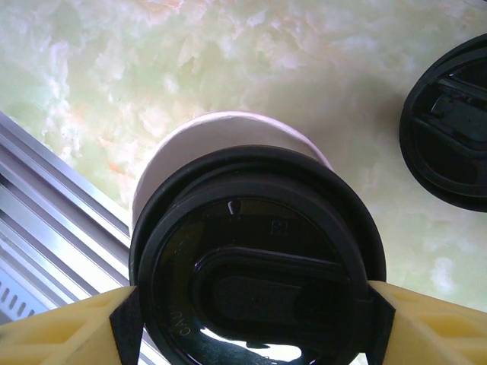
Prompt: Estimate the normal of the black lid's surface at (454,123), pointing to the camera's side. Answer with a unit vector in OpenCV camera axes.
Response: x=-0.82, y=0.14, z=-0.55

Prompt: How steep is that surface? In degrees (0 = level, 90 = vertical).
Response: 43°.

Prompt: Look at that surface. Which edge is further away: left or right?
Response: Left.

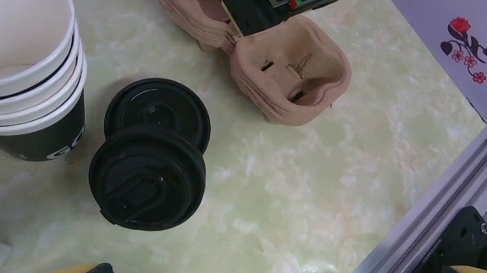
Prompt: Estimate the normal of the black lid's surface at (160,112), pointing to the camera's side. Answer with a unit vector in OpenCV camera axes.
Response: x=0.23, y=-0.28, z=-0.93

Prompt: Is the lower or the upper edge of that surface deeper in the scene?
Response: Upper.

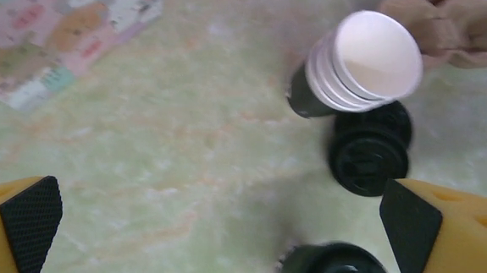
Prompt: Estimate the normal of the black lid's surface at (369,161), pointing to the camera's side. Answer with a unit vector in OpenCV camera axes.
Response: x=-0.21, y=0.30, z=-0.93

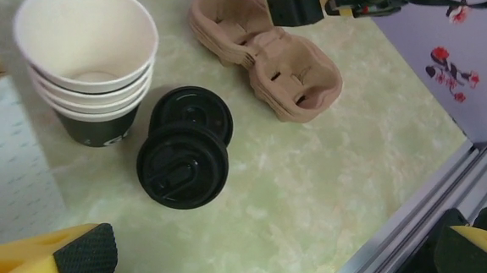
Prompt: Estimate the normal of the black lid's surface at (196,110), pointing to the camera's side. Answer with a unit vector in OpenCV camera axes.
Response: x=0.25, y=-0.32, z=-0.91

